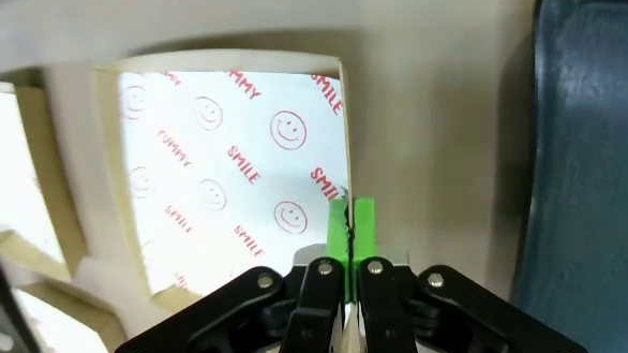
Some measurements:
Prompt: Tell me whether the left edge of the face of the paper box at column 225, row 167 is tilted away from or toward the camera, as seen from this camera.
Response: away from the camera

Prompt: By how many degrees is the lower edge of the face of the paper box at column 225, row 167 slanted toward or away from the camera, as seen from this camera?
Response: away from the camera by 24 deg

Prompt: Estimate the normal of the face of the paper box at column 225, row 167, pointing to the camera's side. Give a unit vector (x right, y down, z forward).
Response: x=-0.29, y=0.38, z=-0.88

